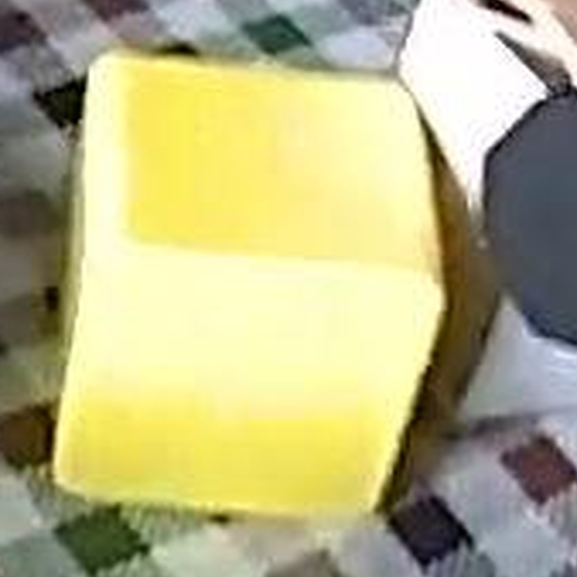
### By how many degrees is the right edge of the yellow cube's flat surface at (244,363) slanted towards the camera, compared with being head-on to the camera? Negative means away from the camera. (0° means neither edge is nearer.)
-7

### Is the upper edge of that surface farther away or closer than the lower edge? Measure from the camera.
Closer.

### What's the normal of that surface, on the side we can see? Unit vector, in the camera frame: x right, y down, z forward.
(0.10, 0.66, -0.74)

